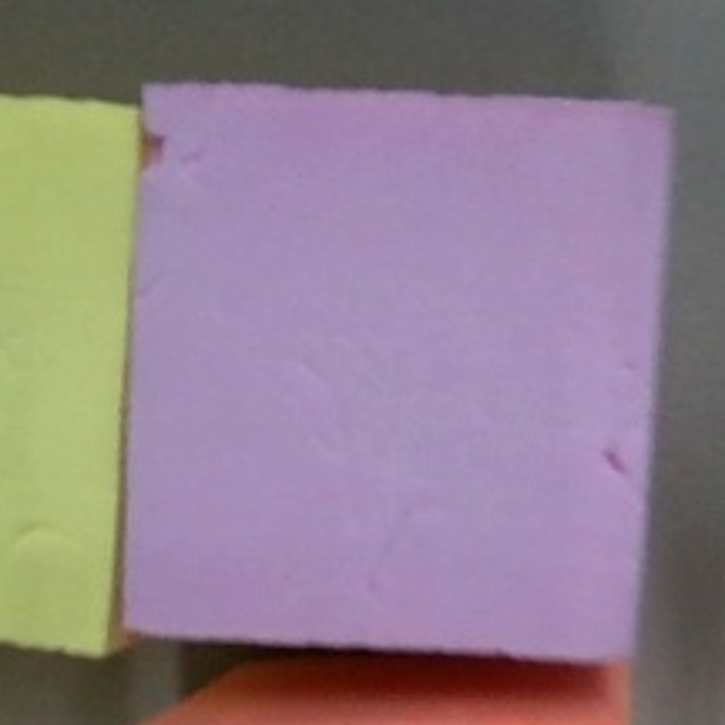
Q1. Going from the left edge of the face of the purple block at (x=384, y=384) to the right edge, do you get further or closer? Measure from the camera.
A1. Closer

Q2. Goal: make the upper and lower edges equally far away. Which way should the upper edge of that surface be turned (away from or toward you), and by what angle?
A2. Turn it toward me by 3 degrees

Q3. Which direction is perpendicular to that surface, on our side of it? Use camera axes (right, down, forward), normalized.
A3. (-0.17, -0.07, -0.98)

